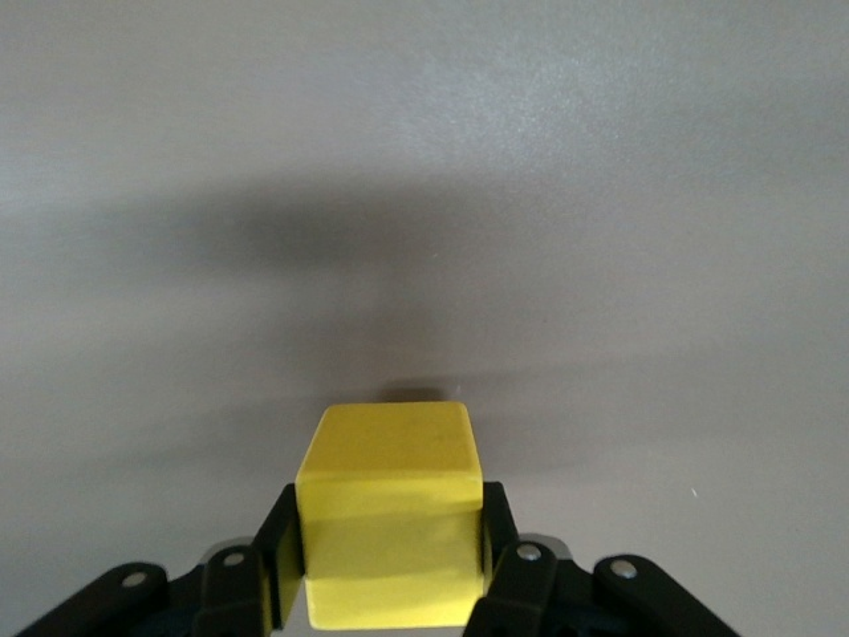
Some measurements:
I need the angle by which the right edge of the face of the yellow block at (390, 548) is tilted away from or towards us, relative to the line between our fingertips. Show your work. Normal (right, down, forward): (0.01, 0.17, -0.98)
Line between the fingertips: (1.00, -0.01, 0.00)
Result: 0°.
